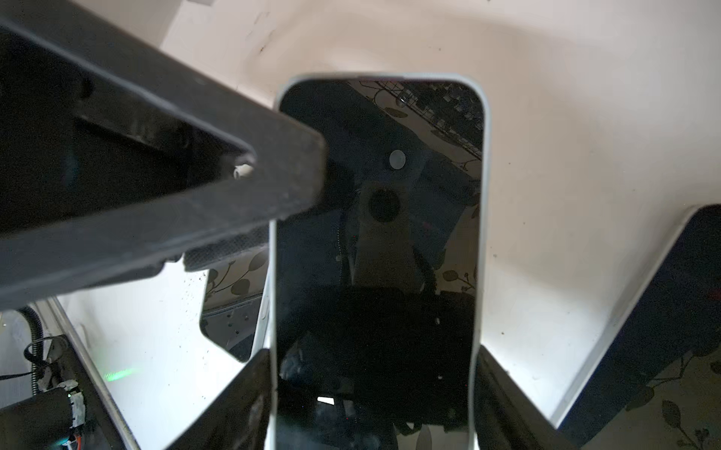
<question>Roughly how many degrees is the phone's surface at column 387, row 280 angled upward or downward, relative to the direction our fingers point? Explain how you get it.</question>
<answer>Normal (right, down, forward): (-0.10, 0.02, -0.99)
Fingers: (0.02, -0.47, 0.88)
Result: 27 deg up</answer>
